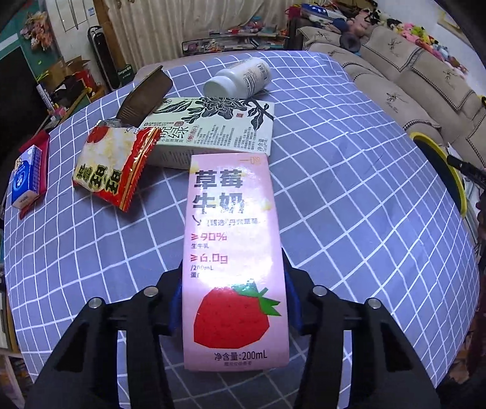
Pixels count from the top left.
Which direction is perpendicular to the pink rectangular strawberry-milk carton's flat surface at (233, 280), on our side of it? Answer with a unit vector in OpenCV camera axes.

[0.04, -0.48, -0.87]

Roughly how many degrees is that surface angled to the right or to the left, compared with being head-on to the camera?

0 degrees

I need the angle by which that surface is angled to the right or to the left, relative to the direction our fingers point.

2 degrees left

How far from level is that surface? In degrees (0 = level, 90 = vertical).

2 degrees

